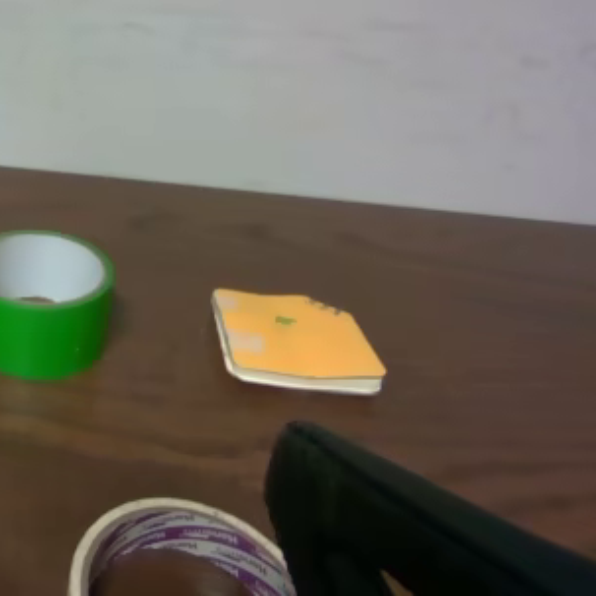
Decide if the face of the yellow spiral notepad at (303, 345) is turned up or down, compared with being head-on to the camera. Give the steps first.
Normal (right, down, forward): (0.20, -0.83, -0.52)
Result: Up
